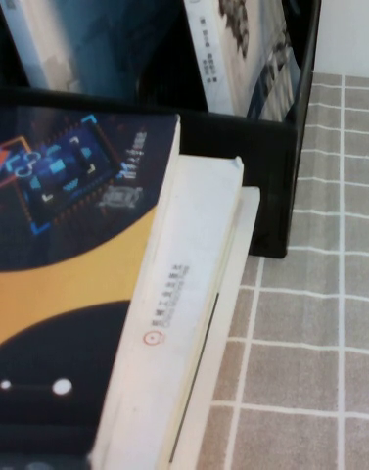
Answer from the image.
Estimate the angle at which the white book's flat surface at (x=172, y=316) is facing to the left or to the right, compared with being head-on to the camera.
to the left by 2 deg

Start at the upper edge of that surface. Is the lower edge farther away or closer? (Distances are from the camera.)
closer

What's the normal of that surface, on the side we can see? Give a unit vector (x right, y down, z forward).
(-0.01, -0.77, -0.64)

